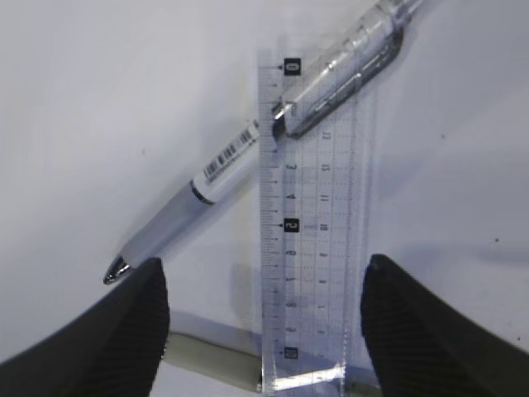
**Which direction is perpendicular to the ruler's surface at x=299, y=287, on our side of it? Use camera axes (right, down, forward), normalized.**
x=-0.04, y=0.32, z=-0.95

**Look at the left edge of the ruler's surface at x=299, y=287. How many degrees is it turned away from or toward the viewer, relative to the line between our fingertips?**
away by 4 deg

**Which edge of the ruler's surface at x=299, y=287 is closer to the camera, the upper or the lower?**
upper

